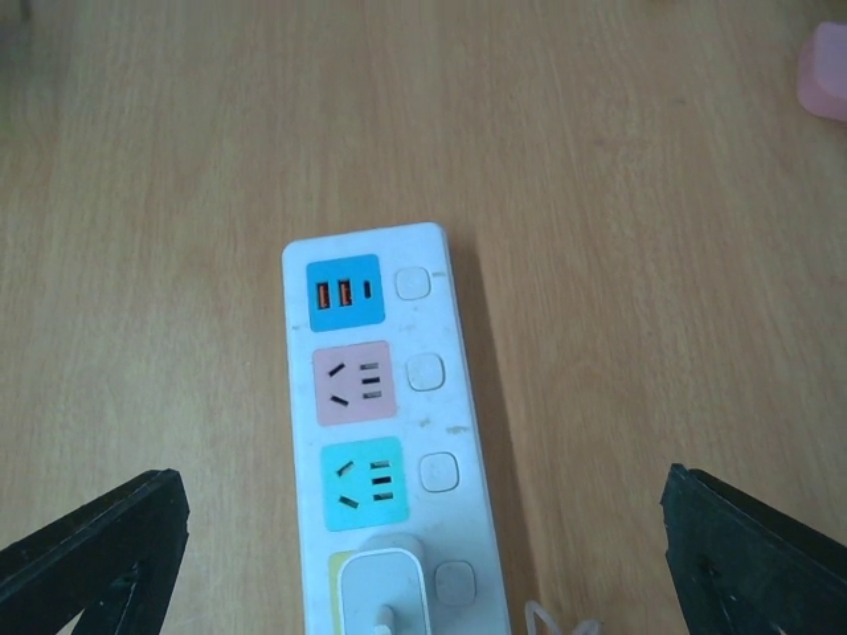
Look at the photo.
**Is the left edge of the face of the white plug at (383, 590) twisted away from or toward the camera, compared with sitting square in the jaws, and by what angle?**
0°.

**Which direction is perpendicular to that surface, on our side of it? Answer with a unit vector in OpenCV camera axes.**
x=0.00, y=-0.31, z=-0.95

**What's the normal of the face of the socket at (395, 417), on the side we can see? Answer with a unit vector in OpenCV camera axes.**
x=-0.02, y=-0.30, z=-0.95

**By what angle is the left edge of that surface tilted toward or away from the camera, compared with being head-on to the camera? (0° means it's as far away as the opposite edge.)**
4° away from the camera.

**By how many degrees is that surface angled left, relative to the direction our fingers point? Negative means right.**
2

